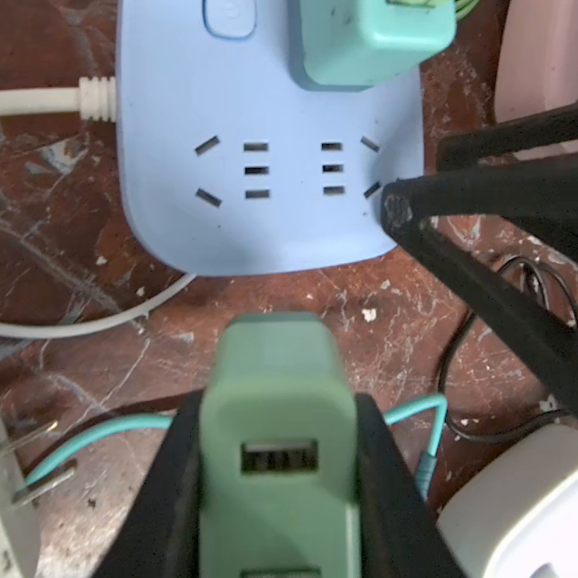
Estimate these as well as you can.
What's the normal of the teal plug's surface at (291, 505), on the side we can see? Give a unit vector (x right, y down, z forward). [0.04, 0.20, -0.98]
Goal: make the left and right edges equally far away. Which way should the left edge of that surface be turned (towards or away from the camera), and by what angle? Turn it away from the camera by 3°
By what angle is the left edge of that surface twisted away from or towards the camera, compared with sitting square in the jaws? Towards by 1°
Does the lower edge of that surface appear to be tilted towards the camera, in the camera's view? No
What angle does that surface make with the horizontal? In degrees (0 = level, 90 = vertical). 22°
